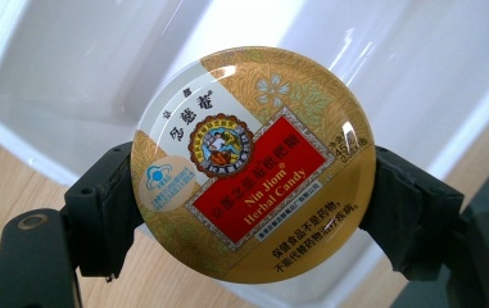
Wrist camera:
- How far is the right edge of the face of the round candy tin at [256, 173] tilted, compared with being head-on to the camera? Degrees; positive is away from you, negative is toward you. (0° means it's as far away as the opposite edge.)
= 6
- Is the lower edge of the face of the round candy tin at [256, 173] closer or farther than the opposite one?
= farther
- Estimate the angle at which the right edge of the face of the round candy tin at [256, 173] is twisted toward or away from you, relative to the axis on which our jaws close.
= toward by 2 degrees
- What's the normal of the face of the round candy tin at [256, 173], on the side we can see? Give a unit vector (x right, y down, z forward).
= (0.06, 0.16, -0.99)
